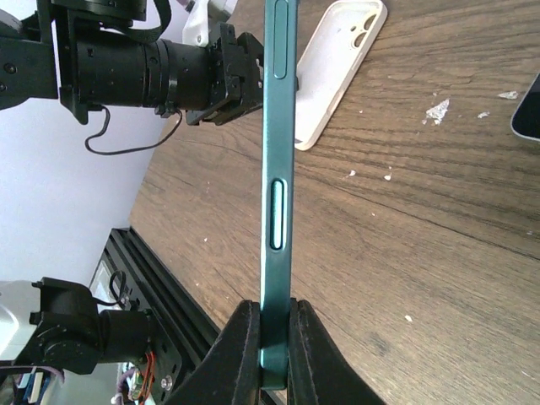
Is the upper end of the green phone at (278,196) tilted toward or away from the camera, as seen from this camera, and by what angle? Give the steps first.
Ends: upper (282,0); lower (274,389)
Axis, lower to upper (right, down, forward): x=0.02, y=-0.99, z=-0.11
Result: 7 degrees toward

